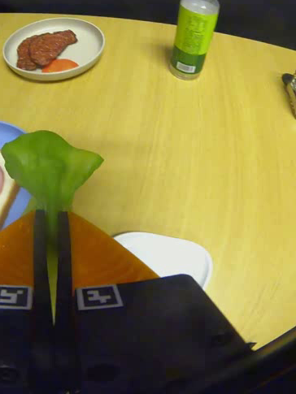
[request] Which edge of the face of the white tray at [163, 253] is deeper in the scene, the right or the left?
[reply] right
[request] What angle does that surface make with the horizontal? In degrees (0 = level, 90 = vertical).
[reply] 7°
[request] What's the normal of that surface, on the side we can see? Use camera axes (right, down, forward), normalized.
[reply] (0.11, -0.19, -0.97)
